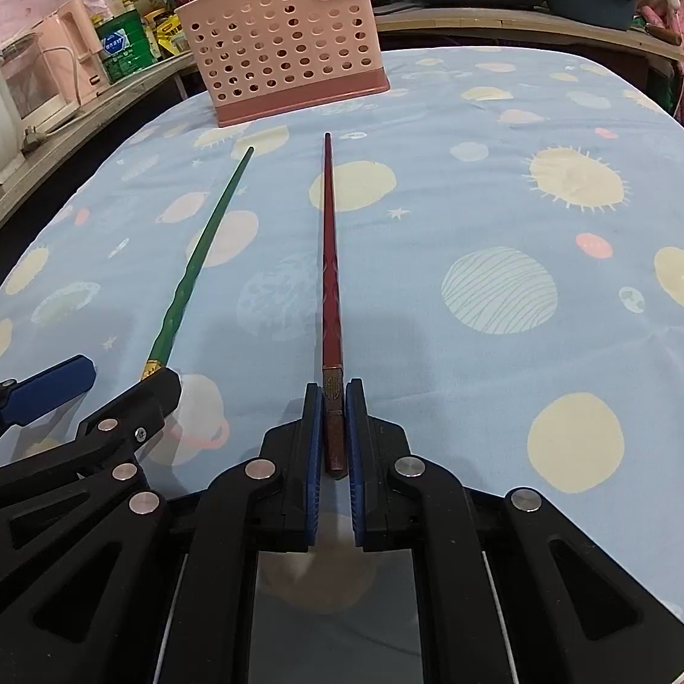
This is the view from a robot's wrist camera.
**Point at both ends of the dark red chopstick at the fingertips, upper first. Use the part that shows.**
column 327, row 133 and column 336, row 478

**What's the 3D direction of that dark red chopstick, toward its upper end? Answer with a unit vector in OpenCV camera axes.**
[-0.04, -0.81, 0.59]

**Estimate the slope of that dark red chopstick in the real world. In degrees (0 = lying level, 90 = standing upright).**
1 degree

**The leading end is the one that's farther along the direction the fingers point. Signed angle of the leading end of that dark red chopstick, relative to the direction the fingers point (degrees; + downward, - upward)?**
-33

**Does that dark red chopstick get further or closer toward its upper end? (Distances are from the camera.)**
further

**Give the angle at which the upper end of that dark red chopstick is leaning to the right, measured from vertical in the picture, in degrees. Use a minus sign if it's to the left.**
-2

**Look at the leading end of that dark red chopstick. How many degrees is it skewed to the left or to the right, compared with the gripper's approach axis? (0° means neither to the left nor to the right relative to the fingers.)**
to the left by 2 degrees

